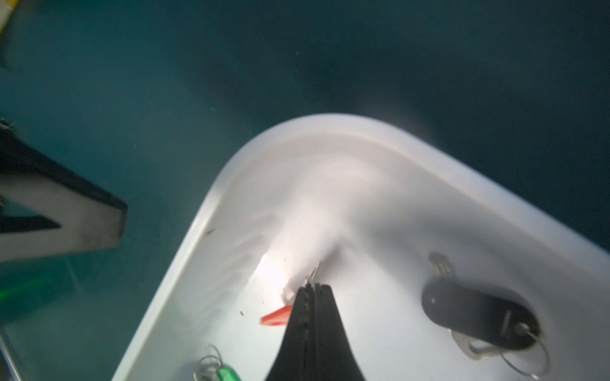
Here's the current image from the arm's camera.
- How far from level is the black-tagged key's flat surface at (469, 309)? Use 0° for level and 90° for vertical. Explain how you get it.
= Normal (right, down, forward): x=-0.39, y=0.00, z=-0.92
Up: x=-0.28, y=0.04, z=-0.96
Result: 7 deg
